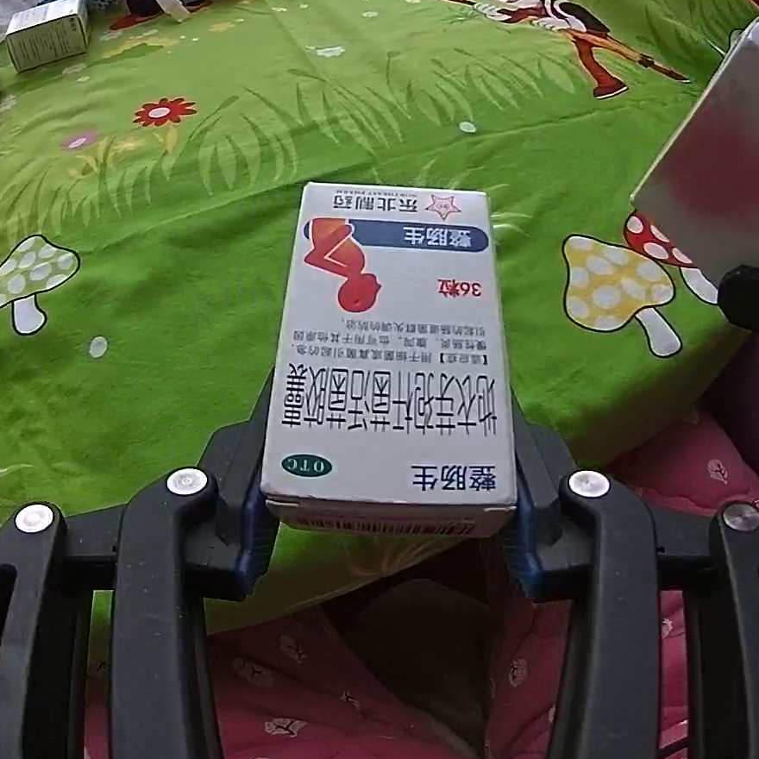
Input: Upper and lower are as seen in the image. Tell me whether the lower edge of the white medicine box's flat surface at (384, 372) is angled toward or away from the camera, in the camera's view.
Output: toward the camera
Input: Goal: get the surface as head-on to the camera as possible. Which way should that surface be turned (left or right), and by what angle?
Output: turn it 4° left
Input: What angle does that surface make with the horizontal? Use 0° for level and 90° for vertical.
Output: 4°
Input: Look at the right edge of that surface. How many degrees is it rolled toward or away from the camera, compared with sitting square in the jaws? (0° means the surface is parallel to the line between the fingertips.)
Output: 3° away from the camera
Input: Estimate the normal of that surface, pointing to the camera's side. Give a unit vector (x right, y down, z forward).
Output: (0.05, -0.38, -0.92)
